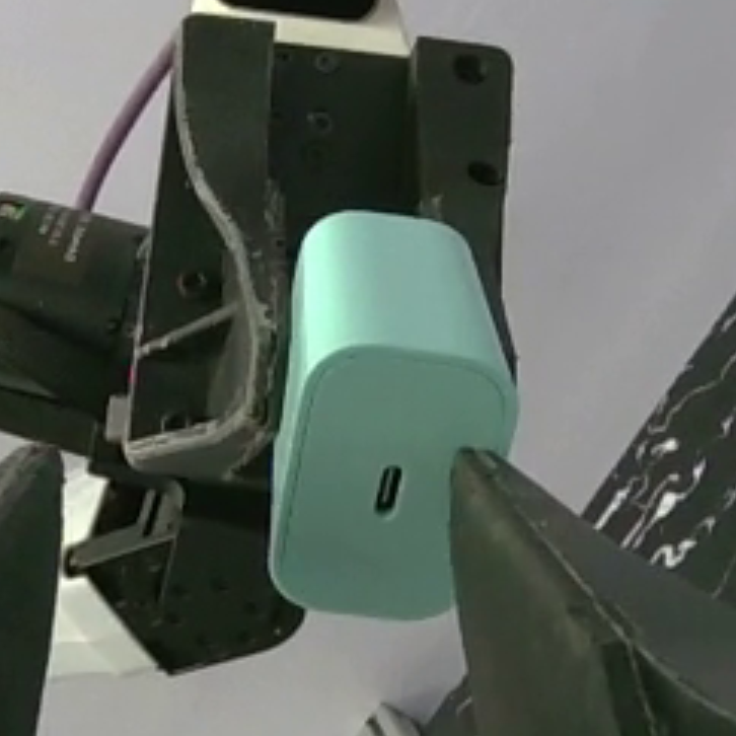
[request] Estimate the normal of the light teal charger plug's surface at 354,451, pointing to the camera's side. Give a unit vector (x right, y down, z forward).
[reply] (0.06, 0.50, -0.87)
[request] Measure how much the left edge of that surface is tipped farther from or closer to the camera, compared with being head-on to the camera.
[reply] Closer to the camera by 4 degrees.
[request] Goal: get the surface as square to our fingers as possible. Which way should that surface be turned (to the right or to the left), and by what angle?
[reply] Turn it to the right by 1 degree.
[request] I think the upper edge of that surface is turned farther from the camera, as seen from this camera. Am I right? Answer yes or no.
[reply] No.
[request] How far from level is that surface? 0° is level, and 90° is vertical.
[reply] 89 degrees.
